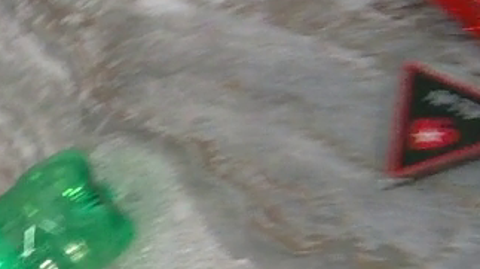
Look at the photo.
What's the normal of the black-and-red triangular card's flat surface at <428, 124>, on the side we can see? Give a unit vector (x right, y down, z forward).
[-0.22, -0.43, -0.88]

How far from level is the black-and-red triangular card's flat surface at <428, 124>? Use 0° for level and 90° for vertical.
2°

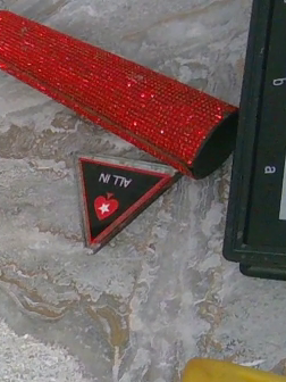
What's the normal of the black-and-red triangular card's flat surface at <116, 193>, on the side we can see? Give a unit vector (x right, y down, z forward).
[-0.33, -0.28, -0.90]

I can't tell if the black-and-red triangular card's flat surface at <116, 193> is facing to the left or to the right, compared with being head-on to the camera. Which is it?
Left

